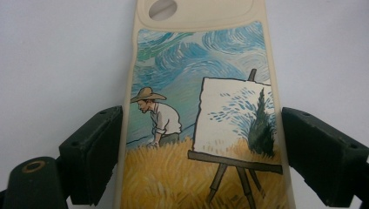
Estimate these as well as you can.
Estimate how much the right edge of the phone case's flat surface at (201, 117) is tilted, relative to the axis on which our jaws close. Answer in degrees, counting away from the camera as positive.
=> -1
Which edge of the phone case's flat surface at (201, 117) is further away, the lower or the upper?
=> upper
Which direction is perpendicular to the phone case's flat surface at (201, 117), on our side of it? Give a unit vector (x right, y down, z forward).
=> x=-0.02, y=-0.34, z=-0.94
